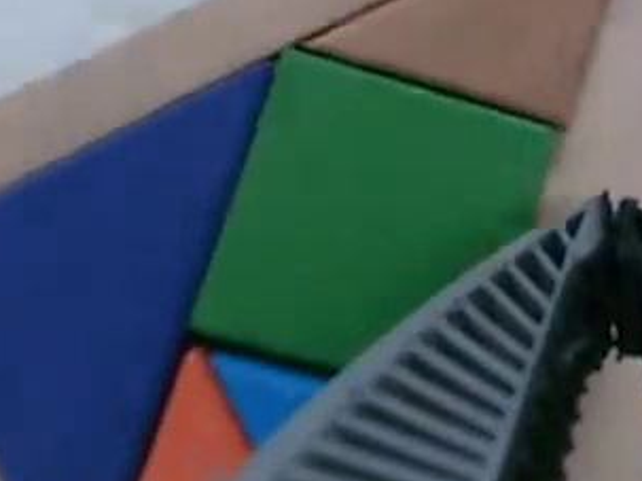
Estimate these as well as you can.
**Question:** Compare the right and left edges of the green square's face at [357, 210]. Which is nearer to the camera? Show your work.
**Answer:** Normal (right, down, forward): (-0.24, 0.04, -0.97)
Result: the right edge

